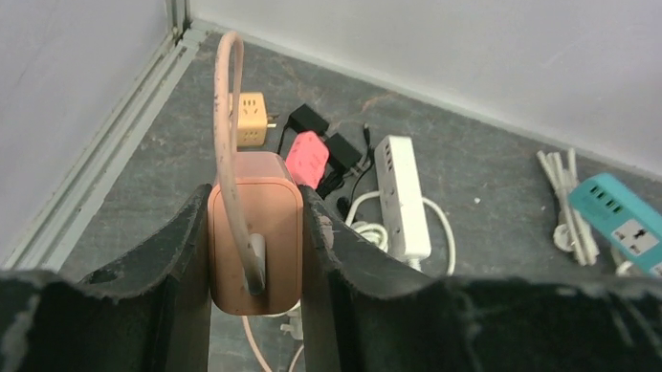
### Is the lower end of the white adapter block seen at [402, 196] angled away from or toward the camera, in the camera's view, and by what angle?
22° toward

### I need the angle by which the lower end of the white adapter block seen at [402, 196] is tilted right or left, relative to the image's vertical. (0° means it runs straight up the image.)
8° right

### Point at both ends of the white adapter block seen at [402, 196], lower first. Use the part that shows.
[411, 260] and [393, 135]

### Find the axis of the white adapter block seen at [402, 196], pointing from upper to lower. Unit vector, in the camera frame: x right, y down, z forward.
(0.04, 0.92, -0.40)

